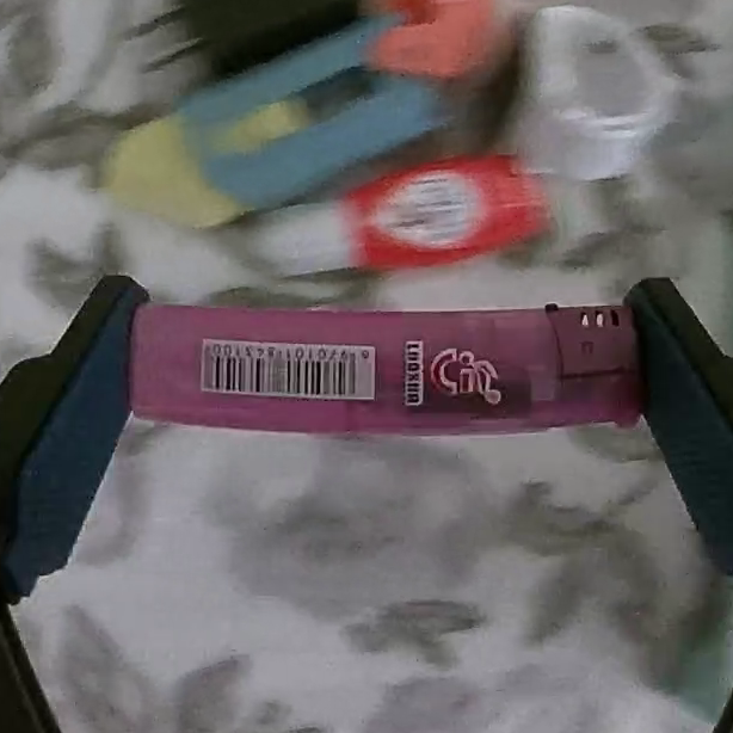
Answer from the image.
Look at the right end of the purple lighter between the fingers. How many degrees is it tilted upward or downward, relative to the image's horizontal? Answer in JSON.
{"direction": "up", "degrees": 2}
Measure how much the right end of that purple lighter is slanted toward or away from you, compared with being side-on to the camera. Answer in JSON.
{"direction": "none", "degrees": 0}
